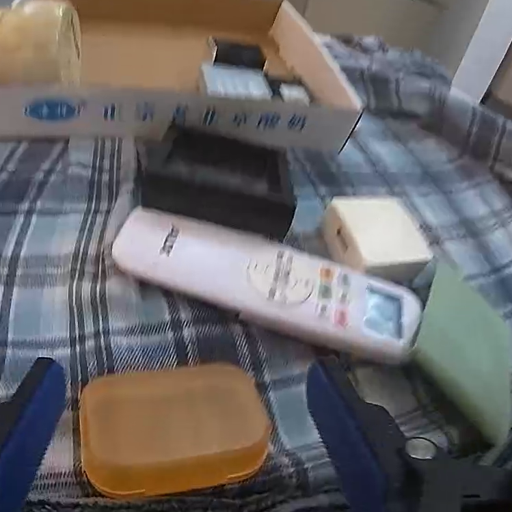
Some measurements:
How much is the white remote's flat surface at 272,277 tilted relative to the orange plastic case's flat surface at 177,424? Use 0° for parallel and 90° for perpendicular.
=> 14 deg
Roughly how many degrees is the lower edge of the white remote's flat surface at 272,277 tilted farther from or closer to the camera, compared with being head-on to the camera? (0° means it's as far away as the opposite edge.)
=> 36 deg closer
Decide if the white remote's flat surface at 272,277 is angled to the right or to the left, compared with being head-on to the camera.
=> Right
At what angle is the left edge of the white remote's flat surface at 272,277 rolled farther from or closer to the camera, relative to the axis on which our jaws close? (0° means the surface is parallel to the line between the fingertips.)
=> 7 deg closer
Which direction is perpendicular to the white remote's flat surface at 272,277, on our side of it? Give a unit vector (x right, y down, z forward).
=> (0.26, -0.60, -0.76)
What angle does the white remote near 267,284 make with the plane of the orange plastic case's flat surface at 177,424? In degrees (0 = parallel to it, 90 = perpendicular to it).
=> 3 deg
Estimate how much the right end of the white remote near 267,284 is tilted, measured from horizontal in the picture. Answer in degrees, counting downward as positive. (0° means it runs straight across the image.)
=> 19
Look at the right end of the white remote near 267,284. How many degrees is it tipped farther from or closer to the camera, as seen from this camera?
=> 8 deg farther
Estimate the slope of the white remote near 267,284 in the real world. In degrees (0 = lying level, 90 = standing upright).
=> 0 deg
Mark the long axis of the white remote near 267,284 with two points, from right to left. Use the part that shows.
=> 416,336 and 117,231
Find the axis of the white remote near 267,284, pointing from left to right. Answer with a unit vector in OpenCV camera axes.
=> (0.94, 0.33, 0.07)
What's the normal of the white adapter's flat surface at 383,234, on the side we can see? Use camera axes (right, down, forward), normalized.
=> (0.27, -0.60, -0.75)
